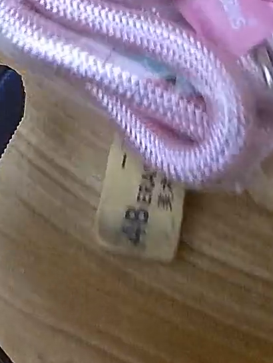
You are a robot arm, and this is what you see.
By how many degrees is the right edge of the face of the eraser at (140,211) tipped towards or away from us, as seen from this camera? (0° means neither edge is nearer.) 8 degrees towards.
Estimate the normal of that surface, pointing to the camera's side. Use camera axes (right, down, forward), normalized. (-0.14, -0.08, -0.99)
